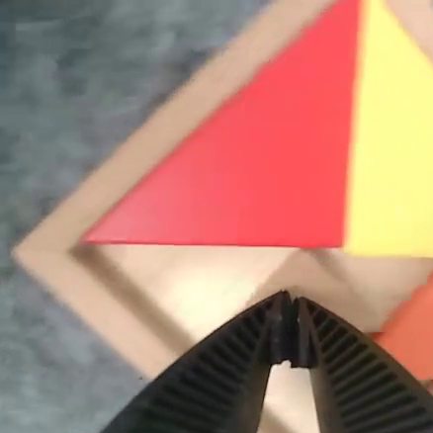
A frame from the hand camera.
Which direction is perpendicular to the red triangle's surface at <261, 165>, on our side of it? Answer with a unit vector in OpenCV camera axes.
(-0.13, 0.11, -0.98)
